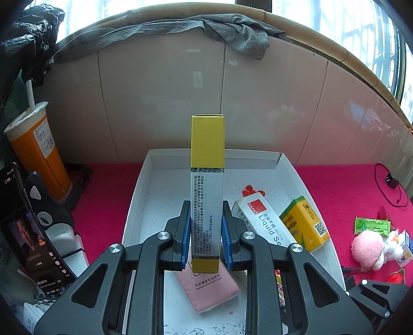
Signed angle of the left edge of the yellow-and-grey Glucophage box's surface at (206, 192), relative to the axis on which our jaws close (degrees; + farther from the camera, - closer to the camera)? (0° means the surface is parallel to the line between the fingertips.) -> 3
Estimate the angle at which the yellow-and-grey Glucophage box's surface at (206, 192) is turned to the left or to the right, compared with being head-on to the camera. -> Left by 2 degrees.
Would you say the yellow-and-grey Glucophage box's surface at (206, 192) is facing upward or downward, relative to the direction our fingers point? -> Up.
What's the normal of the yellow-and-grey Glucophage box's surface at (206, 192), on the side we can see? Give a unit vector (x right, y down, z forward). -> (-0.03, 0.05, -1.00)
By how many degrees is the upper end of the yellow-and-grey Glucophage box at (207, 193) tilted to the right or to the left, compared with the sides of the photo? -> Left by 1 degree.
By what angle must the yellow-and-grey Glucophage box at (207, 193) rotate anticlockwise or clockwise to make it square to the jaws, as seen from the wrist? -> Turn it clockwise by 1 degree.
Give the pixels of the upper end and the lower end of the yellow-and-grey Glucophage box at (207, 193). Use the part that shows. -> (206, 114) and (207, 273)
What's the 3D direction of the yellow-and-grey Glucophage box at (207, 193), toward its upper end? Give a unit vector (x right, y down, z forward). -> (-0.01, -1.00, -0.04)
